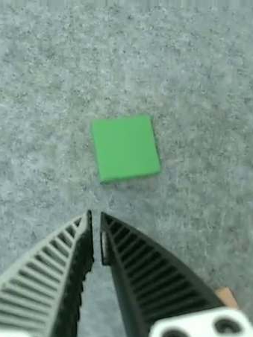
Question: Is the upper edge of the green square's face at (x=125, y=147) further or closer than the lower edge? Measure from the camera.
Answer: Further

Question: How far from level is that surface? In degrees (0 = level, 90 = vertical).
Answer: 2°

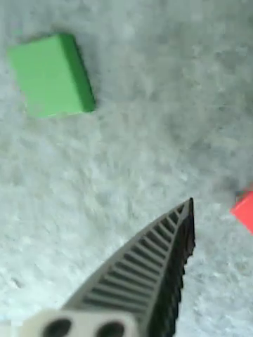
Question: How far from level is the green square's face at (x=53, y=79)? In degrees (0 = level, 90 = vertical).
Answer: 4°

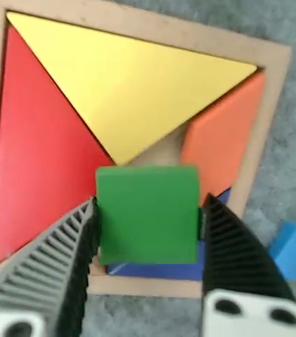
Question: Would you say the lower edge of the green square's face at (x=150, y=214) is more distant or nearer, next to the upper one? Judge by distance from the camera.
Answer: More distant

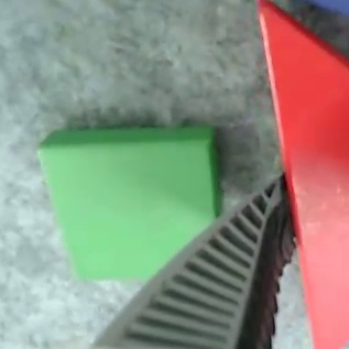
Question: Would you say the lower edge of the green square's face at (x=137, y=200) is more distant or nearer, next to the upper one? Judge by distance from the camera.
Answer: More distant

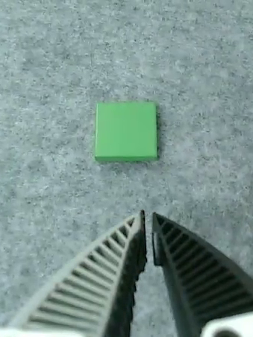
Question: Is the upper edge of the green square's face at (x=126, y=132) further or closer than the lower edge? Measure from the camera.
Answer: Further

